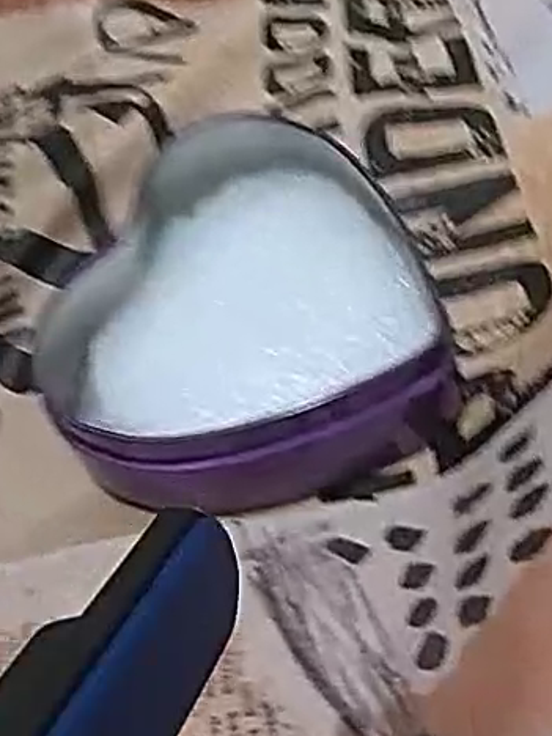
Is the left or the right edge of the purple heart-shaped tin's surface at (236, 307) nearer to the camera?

the right edge

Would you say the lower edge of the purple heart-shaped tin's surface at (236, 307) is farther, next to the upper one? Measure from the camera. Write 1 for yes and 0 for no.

0

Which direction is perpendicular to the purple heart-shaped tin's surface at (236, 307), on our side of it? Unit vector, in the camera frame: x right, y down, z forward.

(-0.34, -0.54, -0.77)

